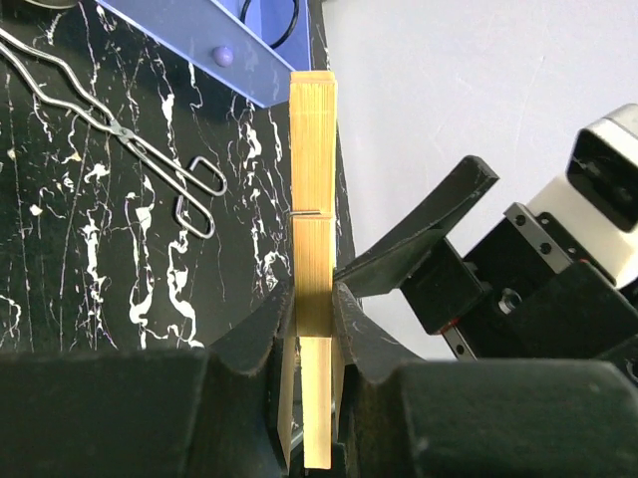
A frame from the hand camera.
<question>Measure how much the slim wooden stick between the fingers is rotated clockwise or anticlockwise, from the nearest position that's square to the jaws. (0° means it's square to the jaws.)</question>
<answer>Anticlockwise by 1°.</answer>
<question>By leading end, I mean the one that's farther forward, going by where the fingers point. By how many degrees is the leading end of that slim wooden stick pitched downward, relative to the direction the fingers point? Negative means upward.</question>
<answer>-71</answer>
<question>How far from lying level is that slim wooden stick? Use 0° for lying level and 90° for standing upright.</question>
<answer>21°.</answer>
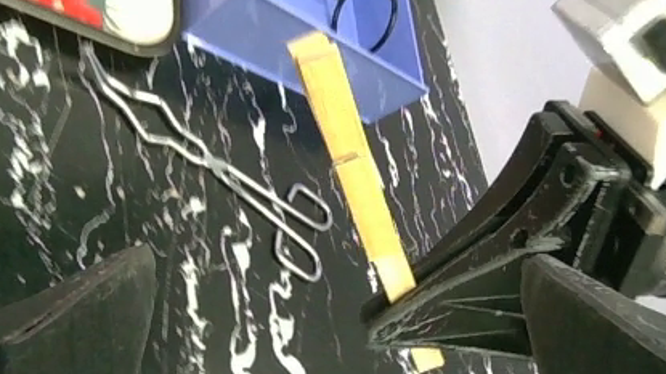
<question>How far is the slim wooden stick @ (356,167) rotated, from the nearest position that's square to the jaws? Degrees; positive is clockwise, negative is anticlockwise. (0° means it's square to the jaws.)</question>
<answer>-17</answer>
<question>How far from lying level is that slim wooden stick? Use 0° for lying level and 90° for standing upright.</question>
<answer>24°.</answer>
